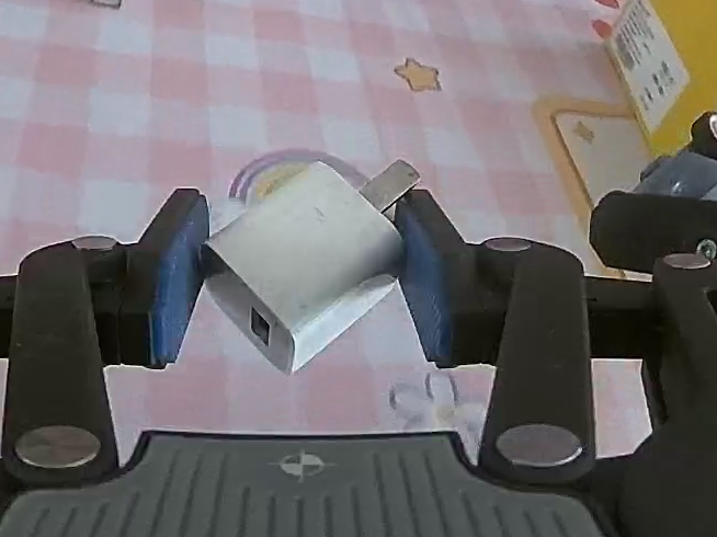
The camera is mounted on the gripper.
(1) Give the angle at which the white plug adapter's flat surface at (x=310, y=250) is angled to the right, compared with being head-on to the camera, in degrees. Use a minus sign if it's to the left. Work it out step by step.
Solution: Normal (right, down, forward): x=0.08, y=-0.48, z=-0.87
Result: 2
